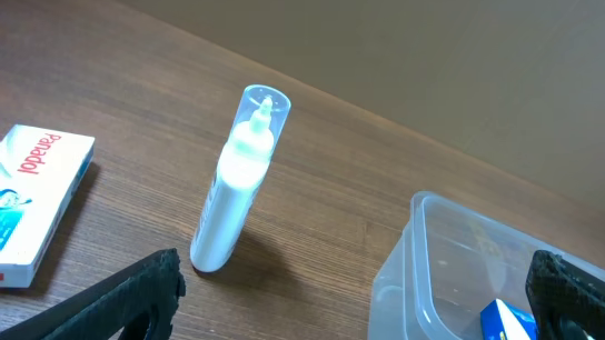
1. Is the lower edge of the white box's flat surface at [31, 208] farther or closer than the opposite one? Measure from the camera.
closer
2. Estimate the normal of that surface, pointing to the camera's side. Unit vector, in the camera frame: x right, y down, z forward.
x=0.43, y=-0.72, z=-0.55
